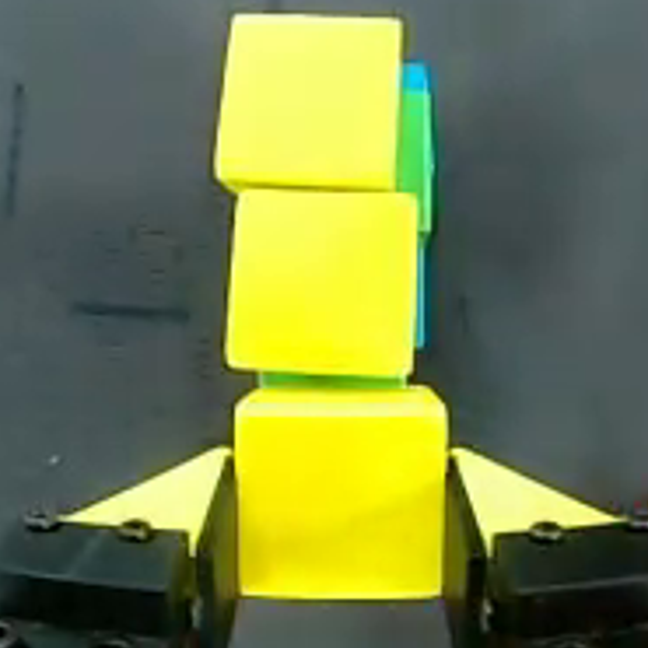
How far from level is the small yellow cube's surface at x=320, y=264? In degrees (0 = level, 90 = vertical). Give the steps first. Normal (right, down, forward): [-0.08, -0.05, -1.00]
Up: [-0.08, -0.03, -1.00]
Result: 1°.
